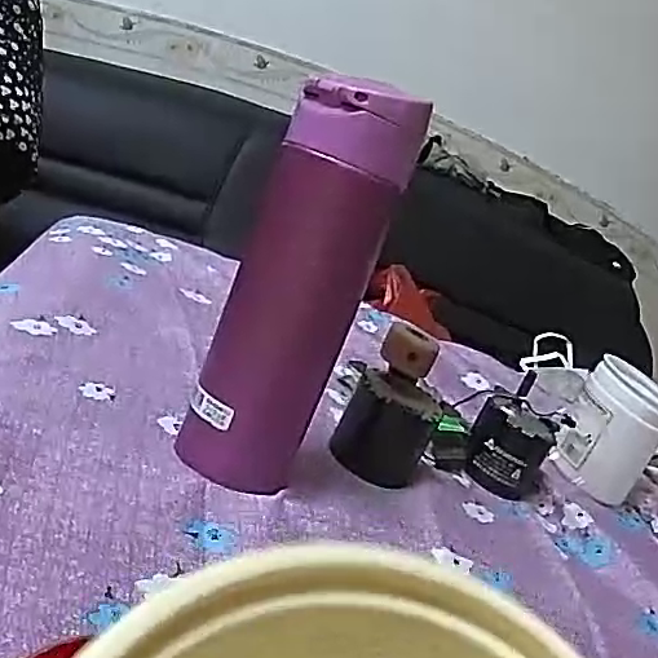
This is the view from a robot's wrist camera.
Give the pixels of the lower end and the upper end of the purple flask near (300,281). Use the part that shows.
(222,484) and (372,79)
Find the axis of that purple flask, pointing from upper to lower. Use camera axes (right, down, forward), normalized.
x=-0.38, y=0.91, z=0.17
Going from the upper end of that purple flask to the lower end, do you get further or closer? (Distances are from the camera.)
Further.
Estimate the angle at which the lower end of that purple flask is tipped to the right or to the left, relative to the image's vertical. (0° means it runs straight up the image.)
To the left by 20°.
